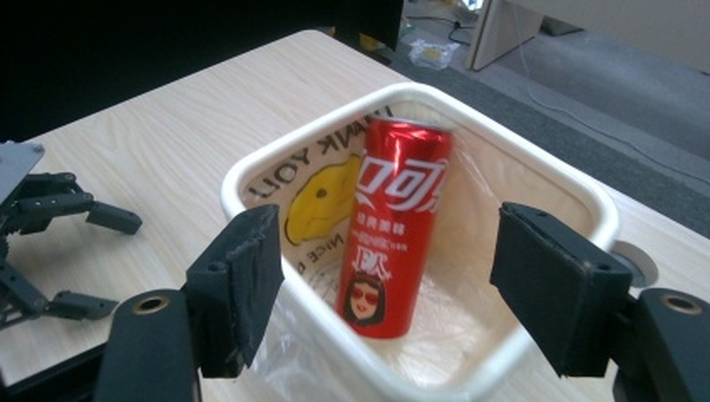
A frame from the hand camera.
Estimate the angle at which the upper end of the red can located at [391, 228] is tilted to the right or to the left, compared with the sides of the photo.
12 deg to the right.
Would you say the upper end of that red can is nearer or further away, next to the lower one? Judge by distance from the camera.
Nearer.
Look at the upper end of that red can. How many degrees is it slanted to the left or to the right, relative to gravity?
4 deg to the right.
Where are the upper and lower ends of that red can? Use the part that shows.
[414, 123] and [367, 337]
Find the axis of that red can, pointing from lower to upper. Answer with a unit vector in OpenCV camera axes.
(0.19, -0.96, -0.21)
